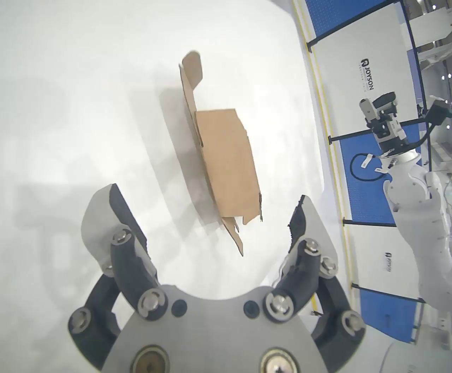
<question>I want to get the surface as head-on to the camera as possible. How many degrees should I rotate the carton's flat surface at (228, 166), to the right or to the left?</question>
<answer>turn it 44° left</answer>
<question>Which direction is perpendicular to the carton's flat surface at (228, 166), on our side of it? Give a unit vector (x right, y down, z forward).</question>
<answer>x=0.68, y=0.02, z=-0.73</answer>
